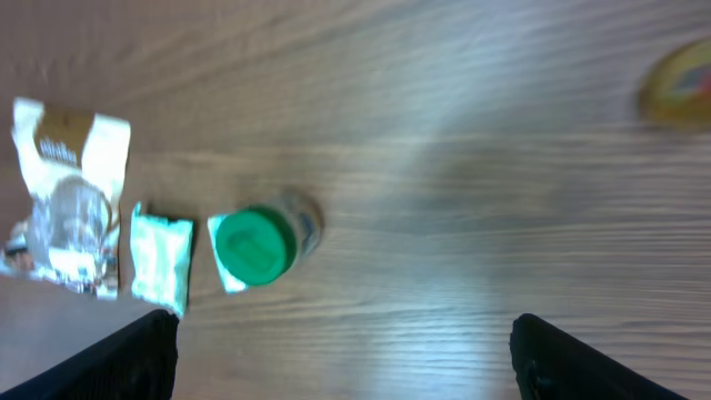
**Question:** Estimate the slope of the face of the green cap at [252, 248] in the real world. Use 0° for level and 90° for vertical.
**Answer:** 5°

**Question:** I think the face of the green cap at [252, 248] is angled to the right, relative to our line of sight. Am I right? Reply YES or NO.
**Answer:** NO

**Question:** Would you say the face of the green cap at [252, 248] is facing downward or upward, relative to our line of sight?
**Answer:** down

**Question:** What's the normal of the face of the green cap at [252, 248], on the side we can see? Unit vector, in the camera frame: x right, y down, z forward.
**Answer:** x=-0.25, y=0.13, z=-0.96

